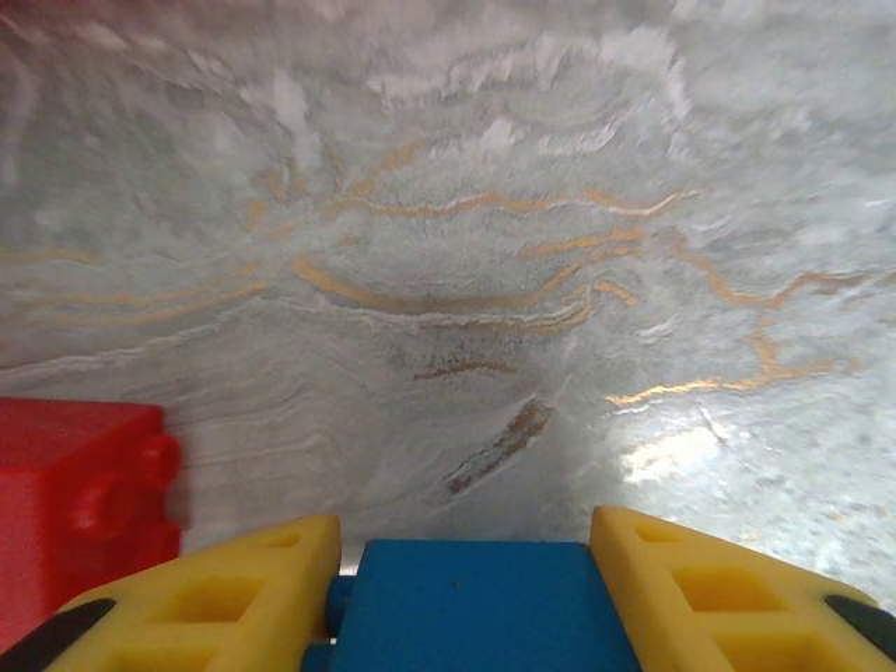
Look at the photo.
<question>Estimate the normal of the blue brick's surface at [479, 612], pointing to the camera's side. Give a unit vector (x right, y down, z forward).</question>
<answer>(-0.01, -0.96, -0.28)</answer>
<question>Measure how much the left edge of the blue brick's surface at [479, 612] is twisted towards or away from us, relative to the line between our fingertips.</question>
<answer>0 deg</answer>
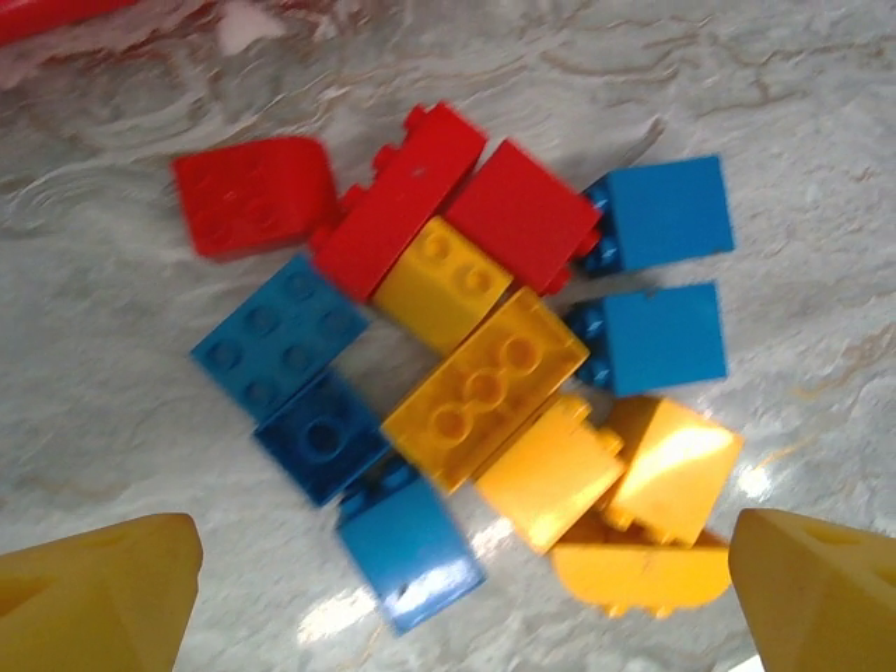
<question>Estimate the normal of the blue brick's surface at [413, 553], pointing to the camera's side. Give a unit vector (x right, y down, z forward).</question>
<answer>(0.07, 0.01, -1.00)</answer>
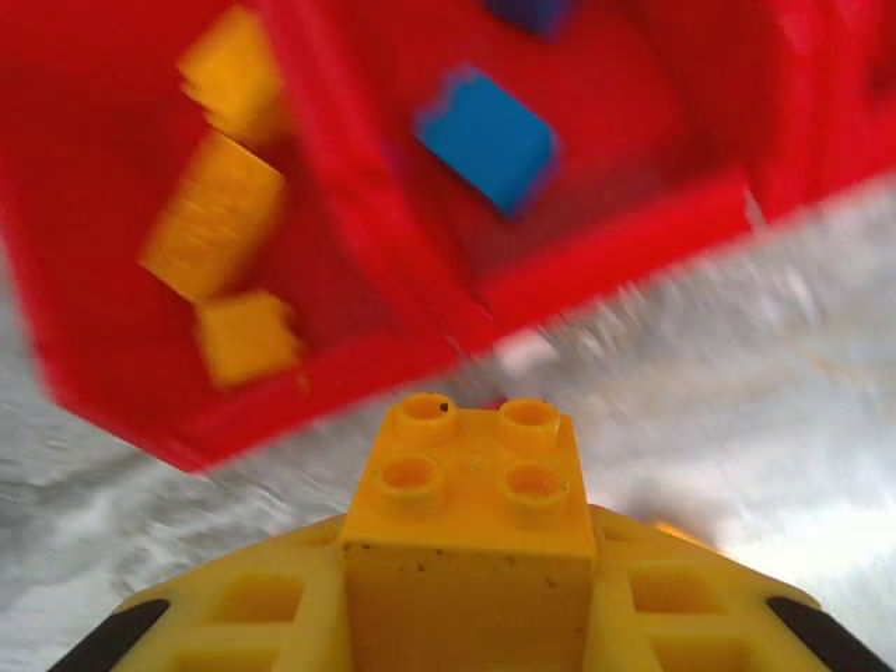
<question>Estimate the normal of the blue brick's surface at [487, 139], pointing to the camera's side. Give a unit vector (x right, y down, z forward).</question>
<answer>(-0.21, 0.01, -0.98)</answer>
